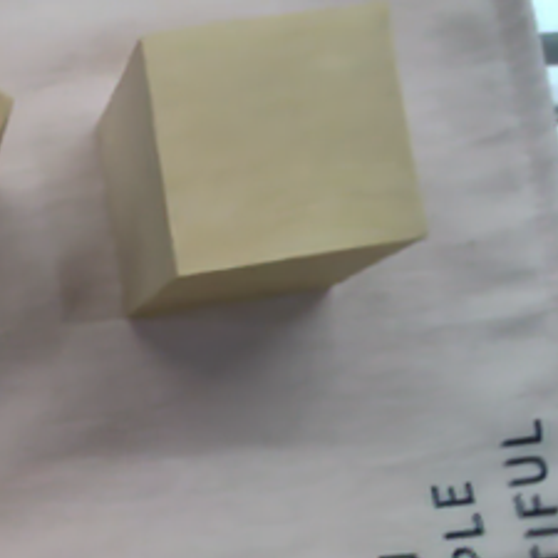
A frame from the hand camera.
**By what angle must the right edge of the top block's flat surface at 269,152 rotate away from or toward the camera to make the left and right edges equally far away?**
Turn it 18° toward the camera

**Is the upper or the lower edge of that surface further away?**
Upper

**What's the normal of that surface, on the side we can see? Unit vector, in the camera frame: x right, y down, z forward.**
[0.31, -0.19, -0.93]

